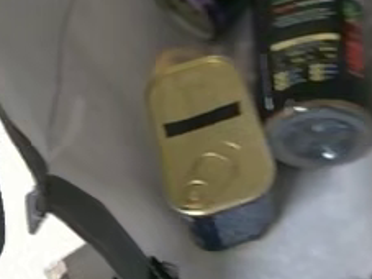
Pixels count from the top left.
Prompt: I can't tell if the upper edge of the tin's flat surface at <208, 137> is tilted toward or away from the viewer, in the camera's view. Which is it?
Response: Away

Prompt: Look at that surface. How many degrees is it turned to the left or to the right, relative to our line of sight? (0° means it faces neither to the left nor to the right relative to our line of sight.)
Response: 15° left

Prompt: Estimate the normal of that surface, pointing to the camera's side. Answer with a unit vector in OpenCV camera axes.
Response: (-0.25, -0.54, -0.80)

